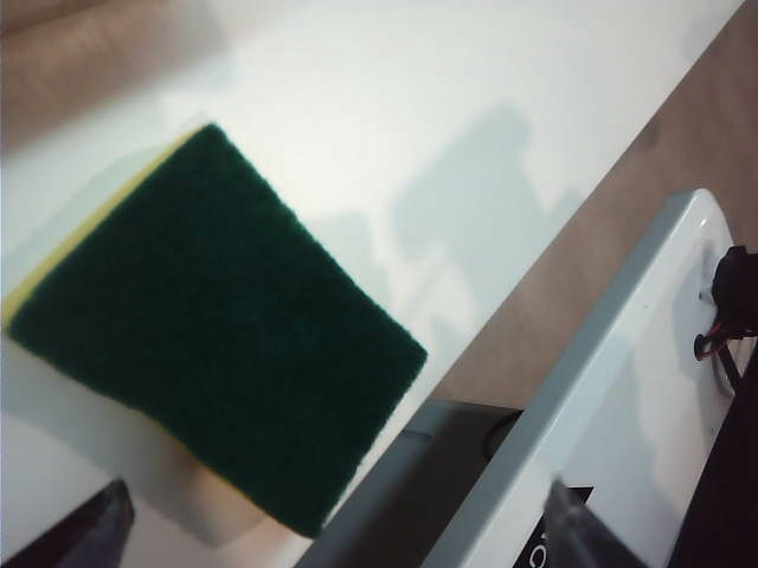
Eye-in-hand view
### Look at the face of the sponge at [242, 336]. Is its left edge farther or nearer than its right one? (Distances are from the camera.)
Nearer.

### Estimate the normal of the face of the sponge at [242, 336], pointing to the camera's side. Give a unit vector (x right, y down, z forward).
(0.61, -0.01, -0.79)

